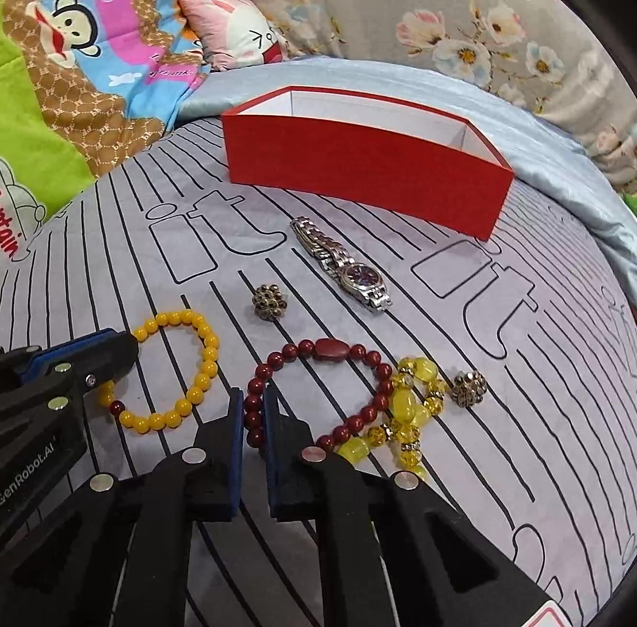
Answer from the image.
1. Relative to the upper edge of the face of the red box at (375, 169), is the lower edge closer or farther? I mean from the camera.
Farther.
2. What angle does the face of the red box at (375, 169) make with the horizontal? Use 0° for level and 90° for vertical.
89 deg.
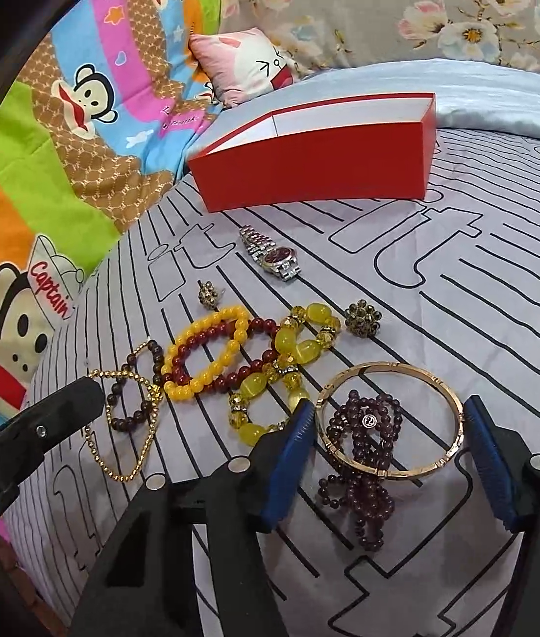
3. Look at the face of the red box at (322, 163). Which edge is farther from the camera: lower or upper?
The lower edge.
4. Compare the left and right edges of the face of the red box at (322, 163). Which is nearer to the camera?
The right edge.
